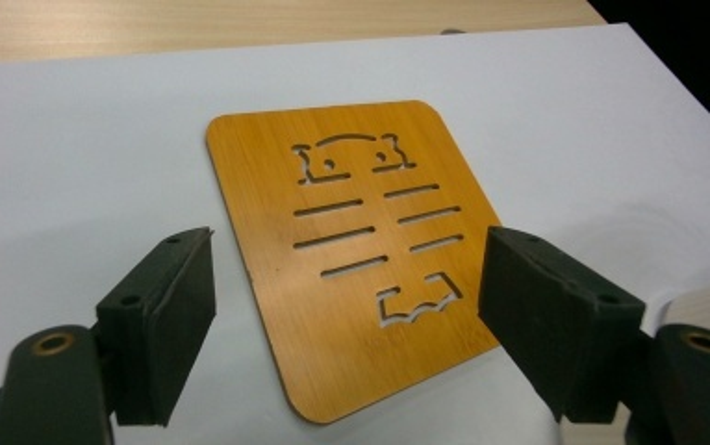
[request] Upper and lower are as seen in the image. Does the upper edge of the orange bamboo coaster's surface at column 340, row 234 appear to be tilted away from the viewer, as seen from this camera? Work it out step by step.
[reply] Normal (right, down, forward): (0.38, -0.45, -0.81)
Result: yes
